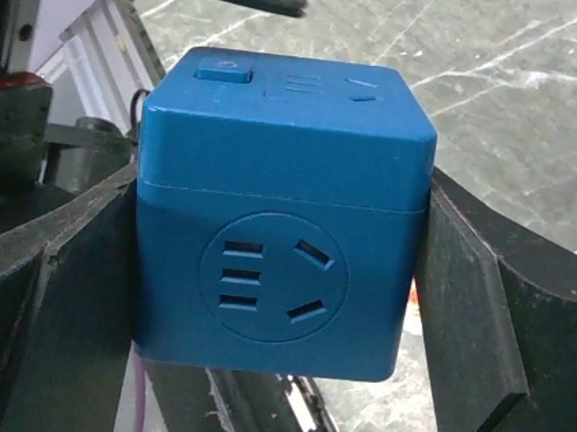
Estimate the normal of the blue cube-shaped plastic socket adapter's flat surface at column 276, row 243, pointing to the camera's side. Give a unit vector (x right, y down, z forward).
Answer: [-0.04, 0.40, -0.91]
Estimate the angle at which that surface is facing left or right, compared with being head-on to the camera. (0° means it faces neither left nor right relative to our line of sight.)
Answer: left by 4°
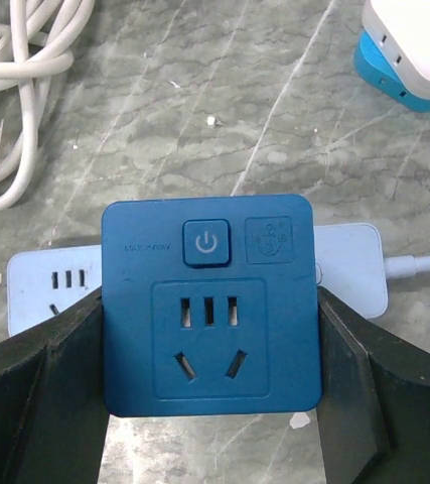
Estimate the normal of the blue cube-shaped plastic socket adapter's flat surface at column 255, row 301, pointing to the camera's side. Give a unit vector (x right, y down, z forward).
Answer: [-0.05, -0.09, -0.99]
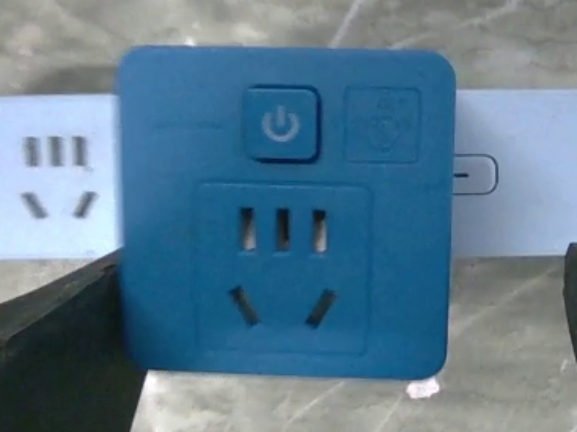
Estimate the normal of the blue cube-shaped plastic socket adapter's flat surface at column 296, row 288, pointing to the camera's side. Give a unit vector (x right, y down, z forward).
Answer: [-0.19, 0.18, -0.97]
